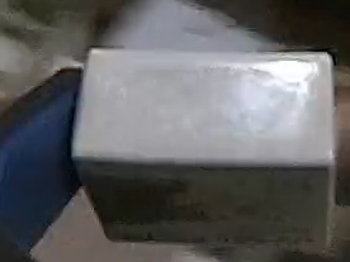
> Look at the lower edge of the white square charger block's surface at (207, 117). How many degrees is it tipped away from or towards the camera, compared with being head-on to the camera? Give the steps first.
Normal (right, down, forward): [-0.12, -0.56, -0.82]
Result: towards the camera by 35°
